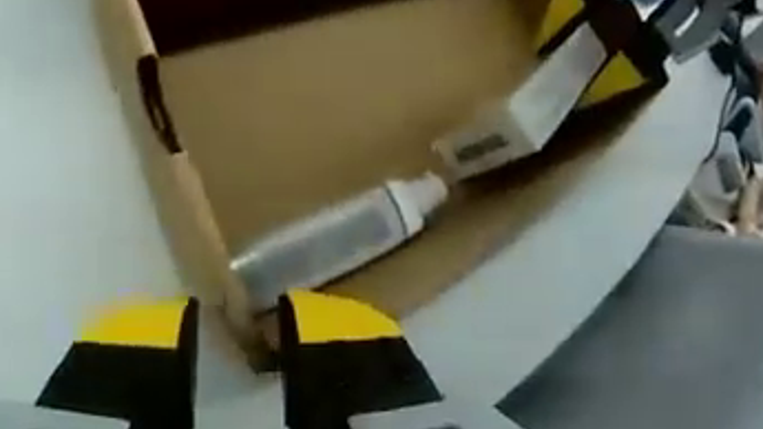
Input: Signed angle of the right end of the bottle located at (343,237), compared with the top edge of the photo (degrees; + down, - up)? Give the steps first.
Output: Ends: right (446,185); left (238,282)
Result: -25
